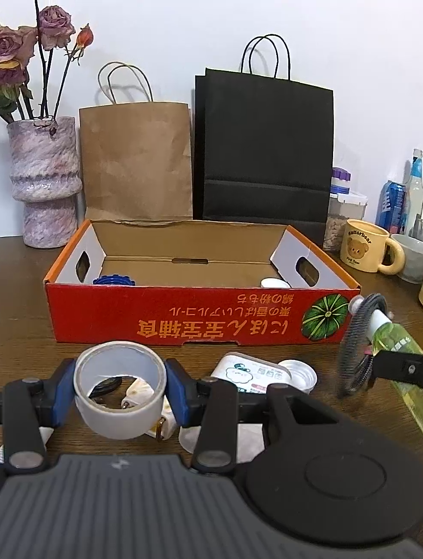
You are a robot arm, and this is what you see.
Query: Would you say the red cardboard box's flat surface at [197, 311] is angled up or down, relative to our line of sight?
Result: Down.
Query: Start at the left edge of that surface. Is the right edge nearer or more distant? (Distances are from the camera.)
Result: More distant.
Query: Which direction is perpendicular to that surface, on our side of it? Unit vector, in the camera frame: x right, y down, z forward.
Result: [0.16, 0.49, -0.86]
